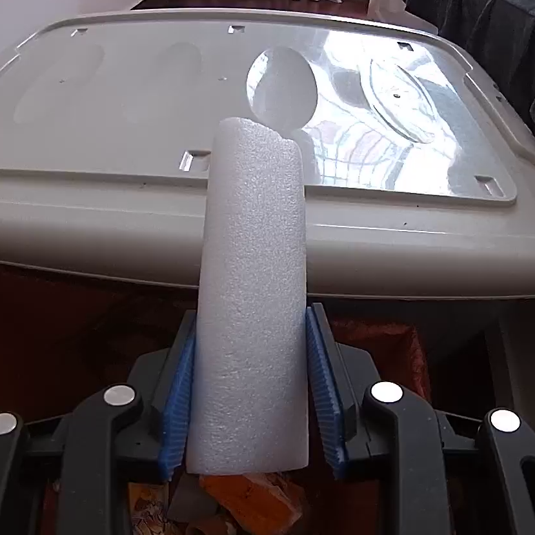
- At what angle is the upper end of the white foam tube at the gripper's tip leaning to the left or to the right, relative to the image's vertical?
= To the right by 1 deg.
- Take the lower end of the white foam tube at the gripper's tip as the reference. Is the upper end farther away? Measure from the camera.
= Yep.
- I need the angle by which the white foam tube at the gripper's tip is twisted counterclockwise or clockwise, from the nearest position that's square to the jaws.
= Clockwise by 1 deg.
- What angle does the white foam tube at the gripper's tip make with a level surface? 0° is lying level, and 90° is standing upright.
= 14 deg.
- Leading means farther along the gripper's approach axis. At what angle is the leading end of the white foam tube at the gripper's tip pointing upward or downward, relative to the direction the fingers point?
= Upward by 46 deg.
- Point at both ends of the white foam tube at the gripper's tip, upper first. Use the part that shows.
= 254,118 and 249,476
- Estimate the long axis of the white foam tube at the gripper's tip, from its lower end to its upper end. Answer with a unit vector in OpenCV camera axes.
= (0.00, -0.92, 0.40)
